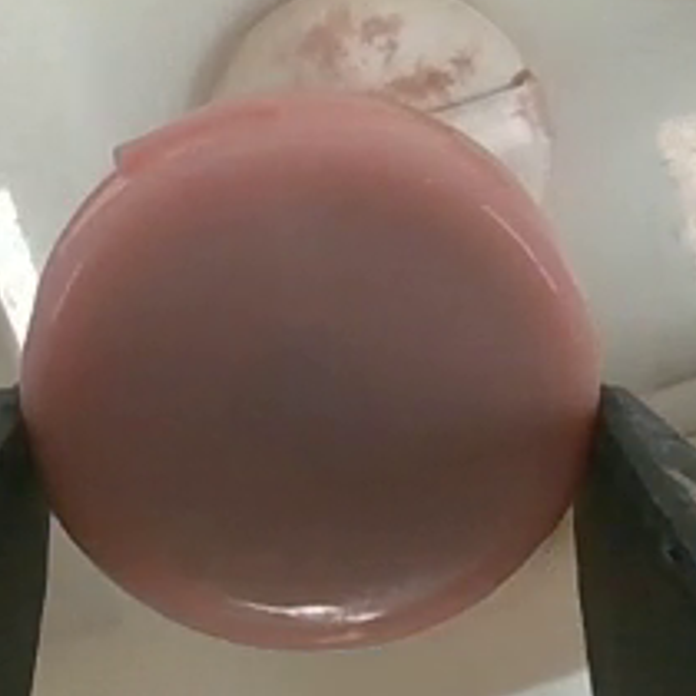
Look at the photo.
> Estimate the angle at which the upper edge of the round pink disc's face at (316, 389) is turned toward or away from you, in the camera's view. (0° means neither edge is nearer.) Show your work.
Normal (right, down, forward): [0.03, 0.34, -0.94]
Result: 22 deg toward.
